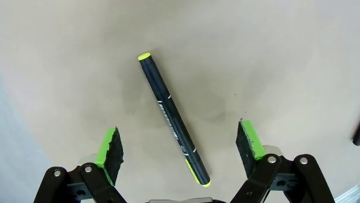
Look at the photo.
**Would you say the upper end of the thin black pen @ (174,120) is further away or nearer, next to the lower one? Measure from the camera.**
nearer

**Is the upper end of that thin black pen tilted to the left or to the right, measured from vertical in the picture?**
to the left

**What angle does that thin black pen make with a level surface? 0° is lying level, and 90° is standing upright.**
1°

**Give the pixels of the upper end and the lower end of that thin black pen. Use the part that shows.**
(143,53) and (206,186)

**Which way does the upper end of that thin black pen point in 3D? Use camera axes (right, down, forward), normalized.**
[-0.37, -0.84, -0.40]

